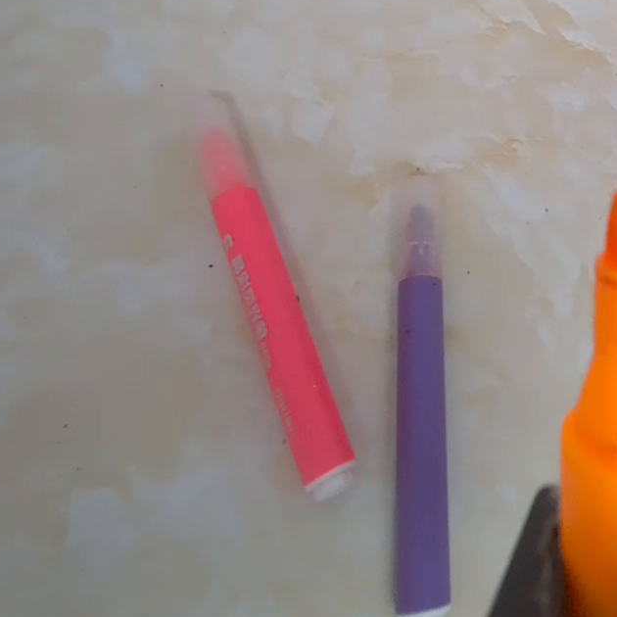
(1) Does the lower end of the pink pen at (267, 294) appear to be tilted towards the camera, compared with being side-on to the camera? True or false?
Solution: true
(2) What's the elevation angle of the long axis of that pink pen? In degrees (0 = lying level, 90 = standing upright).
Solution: 2°
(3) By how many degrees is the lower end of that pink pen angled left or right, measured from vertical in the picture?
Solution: 19° right
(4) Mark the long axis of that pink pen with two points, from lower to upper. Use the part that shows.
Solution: (335, 493) and (201, 95)
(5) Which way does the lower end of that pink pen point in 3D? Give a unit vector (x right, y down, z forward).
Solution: (0.34, 0.88, -0.32)
